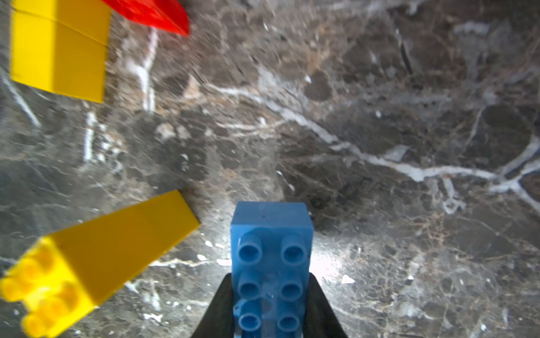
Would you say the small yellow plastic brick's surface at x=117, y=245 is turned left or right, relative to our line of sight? right
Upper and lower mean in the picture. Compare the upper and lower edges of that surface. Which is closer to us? lower
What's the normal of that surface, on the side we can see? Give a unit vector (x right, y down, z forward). [0.80, -0.57, -0.20]
